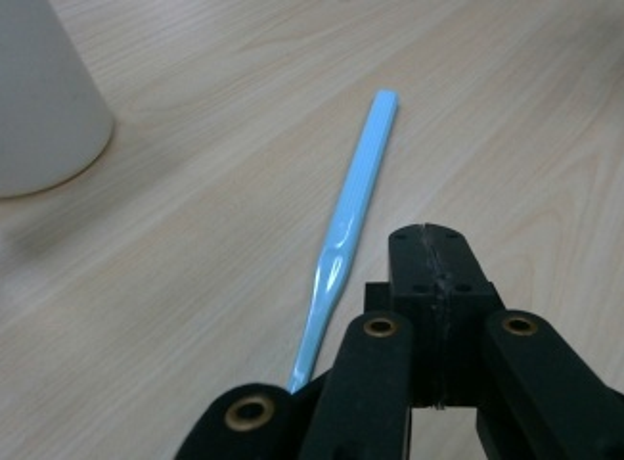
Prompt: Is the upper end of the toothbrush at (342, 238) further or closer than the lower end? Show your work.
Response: Ends: upper (388, 89); lower (295, 392)
Axis, lower to upper (right, down, forward): (0.29, -0.81, 0.51)
Result: Further.

